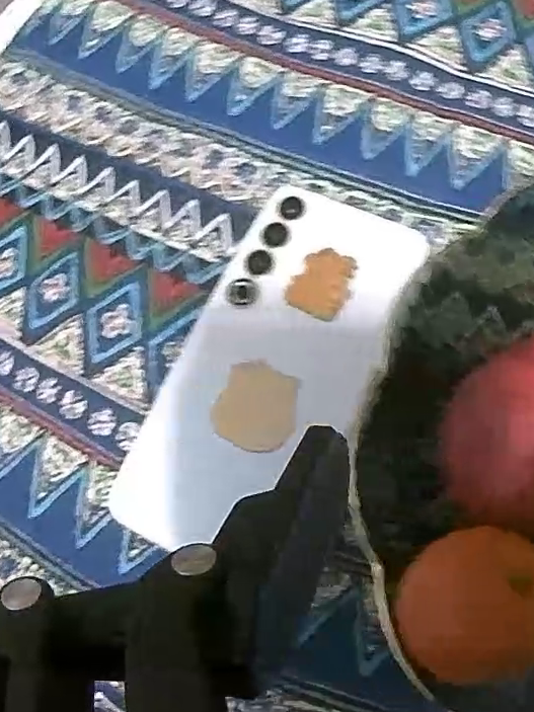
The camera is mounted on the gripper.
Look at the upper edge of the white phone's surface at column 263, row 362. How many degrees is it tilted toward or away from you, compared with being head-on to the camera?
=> away by 20 degrees
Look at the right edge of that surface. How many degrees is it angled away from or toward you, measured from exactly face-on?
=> toward by 9 degrees
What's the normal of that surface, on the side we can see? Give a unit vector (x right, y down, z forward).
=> (-0.14, -0.34, -0.93)
